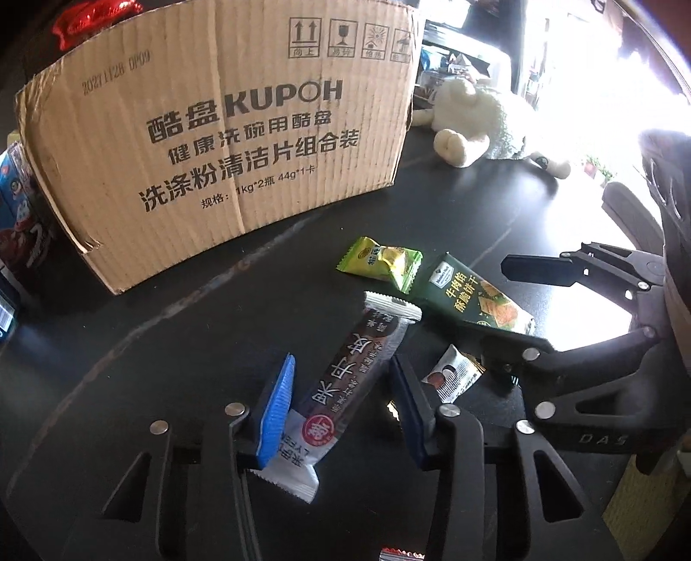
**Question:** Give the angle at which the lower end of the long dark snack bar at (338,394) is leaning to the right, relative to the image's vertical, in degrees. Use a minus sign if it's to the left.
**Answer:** -34

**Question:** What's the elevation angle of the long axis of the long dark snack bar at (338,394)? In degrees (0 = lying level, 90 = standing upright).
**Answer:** 11 deg.

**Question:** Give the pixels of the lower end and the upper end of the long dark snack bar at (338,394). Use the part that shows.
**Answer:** (272,486) and (399,296)

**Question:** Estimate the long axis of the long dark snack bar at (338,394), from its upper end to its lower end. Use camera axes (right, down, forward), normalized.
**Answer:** (-0.54, 0.76, -0.37)

